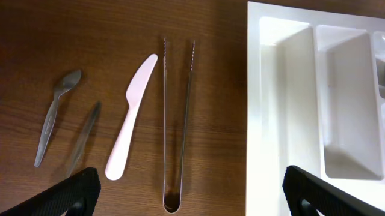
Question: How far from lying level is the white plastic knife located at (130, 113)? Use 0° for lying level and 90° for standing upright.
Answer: 1°.

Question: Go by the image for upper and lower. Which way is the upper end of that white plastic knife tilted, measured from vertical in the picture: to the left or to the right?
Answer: Right.

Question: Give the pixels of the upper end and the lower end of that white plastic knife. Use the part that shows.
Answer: (149, 52) and (111, 180)

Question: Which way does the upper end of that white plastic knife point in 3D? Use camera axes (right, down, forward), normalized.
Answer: [0.21, -0.95, 0.22]

